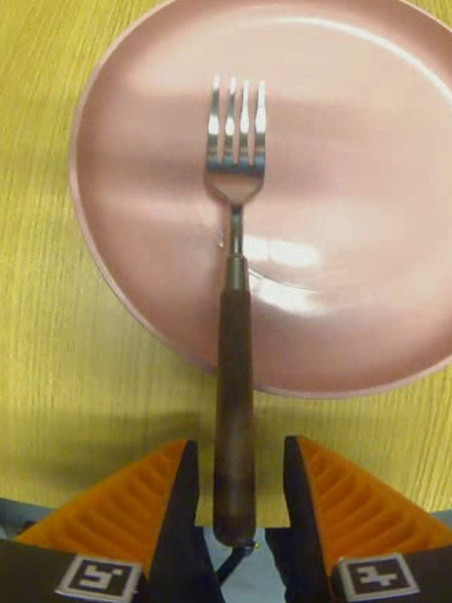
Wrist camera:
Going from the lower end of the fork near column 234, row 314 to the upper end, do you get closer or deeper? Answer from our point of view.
deeper

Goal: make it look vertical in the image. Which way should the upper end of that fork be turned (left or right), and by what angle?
0 degrees

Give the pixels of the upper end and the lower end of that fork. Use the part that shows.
column 237, row 76 and column 235, row 549

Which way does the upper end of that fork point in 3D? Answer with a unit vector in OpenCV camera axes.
[0.01, -0.95, 0.32]

